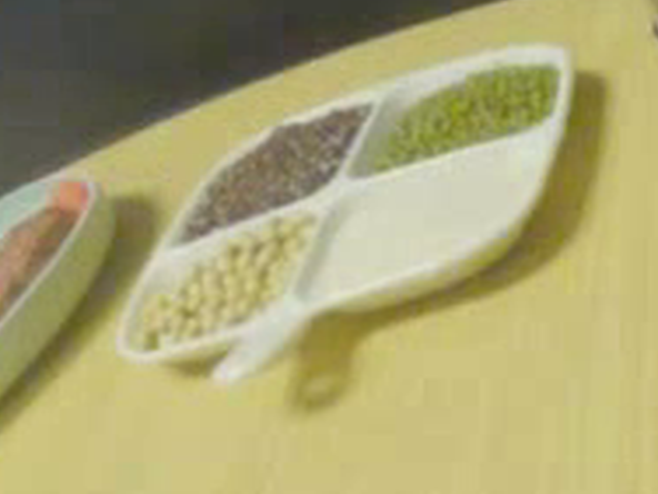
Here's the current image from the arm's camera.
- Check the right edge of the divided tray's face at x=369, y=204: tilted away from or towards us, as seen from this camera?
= Towards us.
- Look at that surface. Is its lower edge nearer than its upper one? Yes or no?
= Yes.
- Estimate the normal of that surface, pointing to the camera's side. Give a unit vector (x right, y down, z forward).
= (-0.51, -0.71, -0.48)
